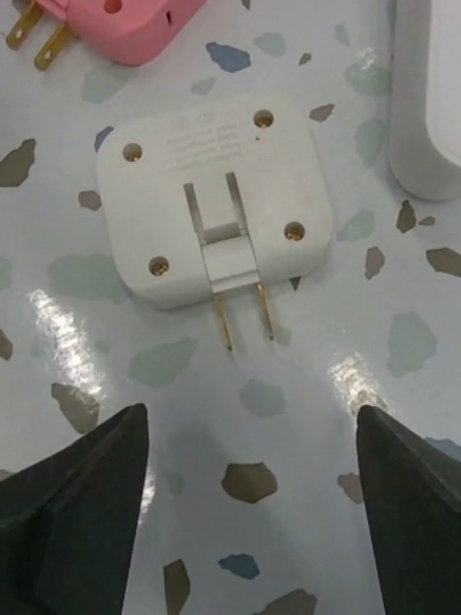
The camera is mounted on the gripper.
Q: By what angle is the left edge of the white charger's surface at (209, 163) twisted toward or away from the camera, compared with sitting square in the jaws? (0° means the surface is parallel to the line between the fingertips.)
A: 3 deg away
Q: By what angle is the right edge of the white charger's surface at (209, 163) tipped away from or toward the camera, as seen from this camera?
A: 8 deg toward
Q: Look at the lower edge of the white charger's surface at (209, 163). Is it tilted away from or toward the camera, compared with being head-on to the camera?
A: toward
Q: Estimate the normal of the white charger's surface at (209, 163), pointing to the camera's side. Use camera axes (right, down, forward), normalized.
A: (-0.09, -0.19, -0.98)
